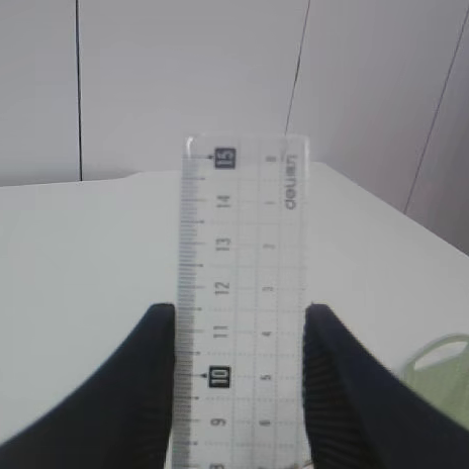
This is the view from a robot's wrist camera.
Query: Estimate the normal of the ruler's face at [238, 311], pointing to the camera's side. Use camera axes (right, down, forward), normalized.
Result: (0.04, -0.02, -1.00)
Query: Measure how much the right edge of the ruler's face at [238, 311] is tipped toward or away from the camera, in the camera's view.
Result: Away from the camera by 3 degrees.
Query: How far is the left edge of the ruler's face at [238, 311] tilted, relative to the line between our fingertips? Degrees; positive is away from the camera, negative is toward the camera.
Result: -2
